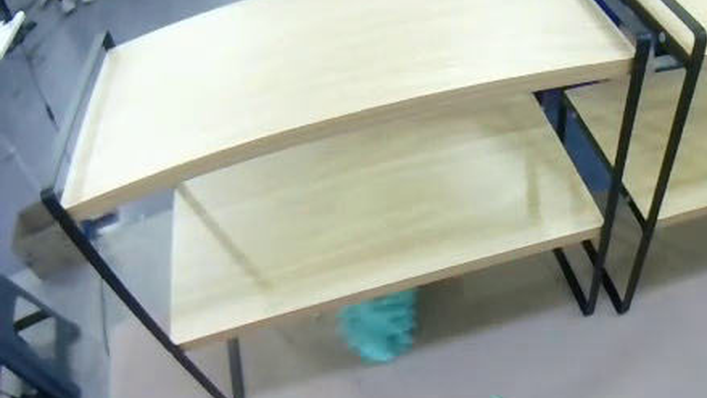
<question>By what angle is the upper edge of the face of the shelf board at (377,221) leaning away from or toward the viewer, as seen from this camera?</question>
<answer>away by 39 degrees</answer>
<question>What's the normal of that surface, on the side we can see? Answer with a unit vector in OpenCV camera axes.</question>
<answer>[-0.21, -0.65, -0.73]</answer>
